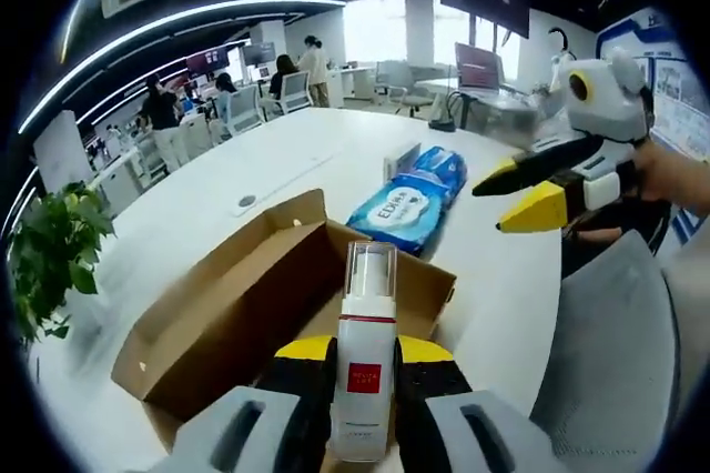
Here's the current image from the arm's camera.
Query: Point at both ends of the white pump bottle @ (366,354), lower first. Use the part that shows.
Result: (360,462) and (371,241)
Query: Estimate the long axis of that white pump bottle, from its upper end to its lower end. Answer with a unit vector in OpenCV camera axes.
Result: [-0.07, 0.93, -0.37]
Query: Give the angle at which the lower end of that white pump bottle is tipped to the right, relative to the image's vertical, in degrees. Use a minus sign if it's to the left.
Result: -3
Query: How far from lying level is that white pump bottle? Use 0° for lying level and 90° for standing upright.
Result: 24°
